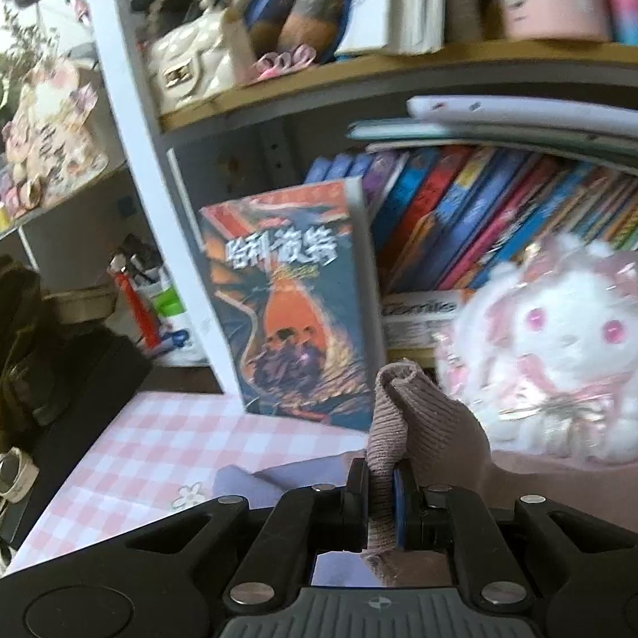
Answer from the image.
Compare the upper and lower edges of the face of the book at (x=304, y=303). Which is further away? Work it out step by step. Normal (right, down, forward): (-0.52, 0.33, -0.79)
Result: lower
